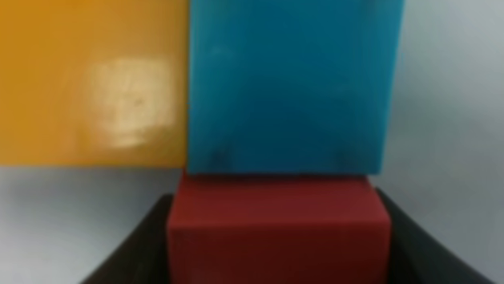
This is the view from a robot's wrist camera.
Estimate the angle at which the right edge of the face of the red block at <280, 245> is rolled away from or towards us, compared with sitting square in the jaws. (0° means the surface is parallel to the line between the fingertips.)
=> Away by 1°.
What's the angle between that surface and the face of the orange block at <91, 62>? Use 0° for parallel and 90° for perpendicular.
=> 7°.
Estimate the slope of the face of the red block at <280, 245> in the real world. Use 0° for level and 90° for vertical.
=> 5°.
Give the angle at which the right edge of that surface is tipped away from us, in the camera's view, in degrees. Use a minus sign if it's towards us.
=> 7
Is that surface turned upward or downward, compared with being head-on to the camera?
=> Down.
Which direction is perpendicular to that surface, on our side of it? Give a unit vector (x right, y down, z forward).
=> [0.05, 0.37, -0.93]
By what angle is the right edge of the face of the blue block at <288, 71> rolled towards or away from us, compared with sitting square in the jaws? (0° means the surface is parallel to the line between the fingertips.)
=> Away by 2°.
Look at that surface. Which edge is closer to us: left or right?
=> Left.
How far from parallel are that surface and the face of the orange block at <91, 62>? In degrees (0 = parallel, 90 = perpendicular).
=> 3°.
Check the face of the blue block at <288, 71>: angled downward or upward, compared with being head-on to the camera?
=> Down.
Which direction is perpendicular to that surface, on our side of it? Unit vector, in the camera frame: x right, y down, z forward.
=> [0.07, 0.30, -0.95]
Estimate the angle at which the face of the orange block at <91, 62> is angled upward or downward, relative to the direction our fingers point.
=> Up by 14°.
